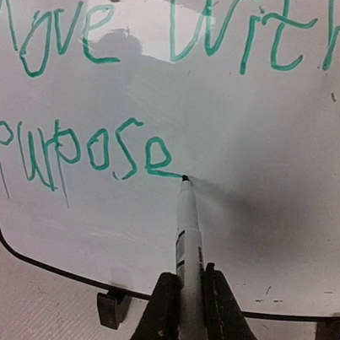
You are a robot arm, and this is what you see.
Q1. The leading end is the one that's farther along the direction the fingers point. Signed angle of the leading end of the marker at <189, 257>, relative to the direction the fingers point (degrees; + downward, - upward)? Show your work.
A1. Ends: upper <185, 175>; lower <194, 339>
Axis, lower to upper (right, down, forward): x=0.02, y=-0.57, z=0.82
Fingers: x=0.06, y=-0.54, z=0.84
Result: -2

